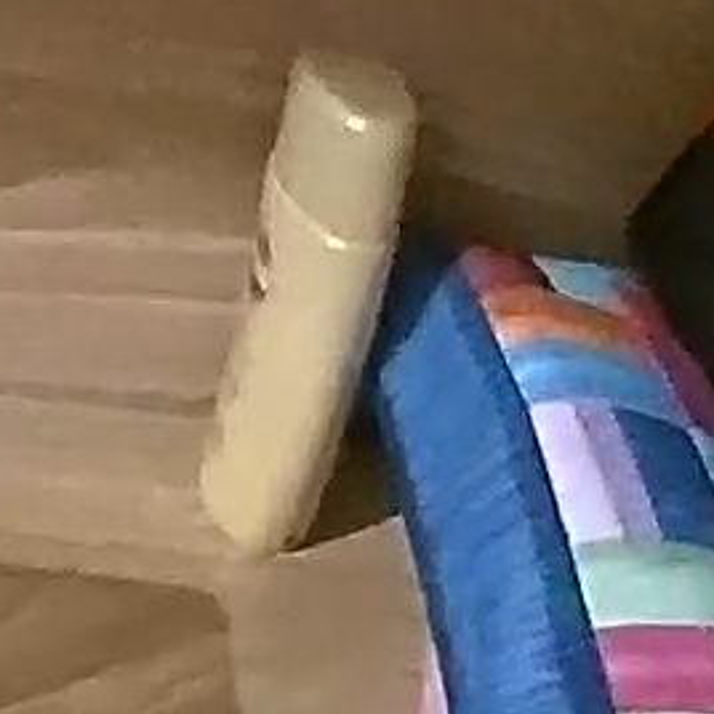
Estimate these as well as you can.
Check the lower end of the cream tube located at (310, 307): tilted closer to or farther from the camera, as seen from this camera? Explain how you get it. Ends: lower (248, 553); upper (358, 58)
Axis, upper to lower (right, down, forward): (-0.23, 0.83, 0.51)
Result: Farther.
